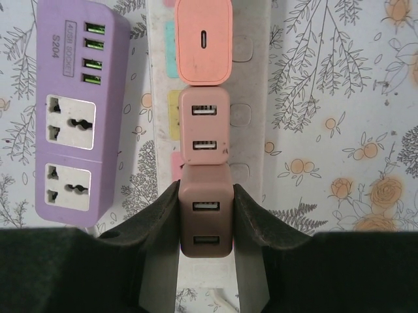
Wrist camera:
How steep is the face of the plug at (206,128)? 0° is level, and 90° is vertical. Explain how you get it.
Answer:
Normal (right, down, forward): (-0.01, 0.24, -0.97)
Up: (-0.01, 0.27, -0.96)
Result: 2 degrees
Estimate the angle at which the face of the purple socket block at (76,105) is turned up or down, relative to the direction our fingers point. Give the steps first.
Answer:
Normal (right, down, forward): (-0.01, 0.27, -0.96)
Fingers: (0.01, -0.77, 0.64)
Result: 34 degrees up
